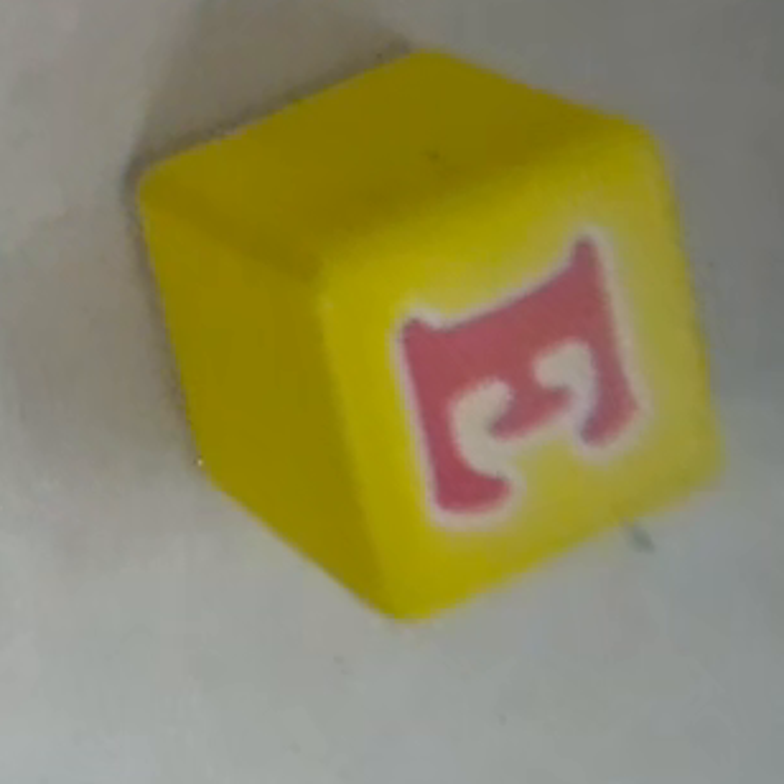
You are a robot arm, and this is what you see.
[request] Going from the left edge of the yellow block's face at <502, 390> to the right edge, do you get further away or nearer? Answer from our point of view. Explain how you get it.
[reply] Normal (right, down, forward): [0.65, 0.39, -0.66]
Result: further away
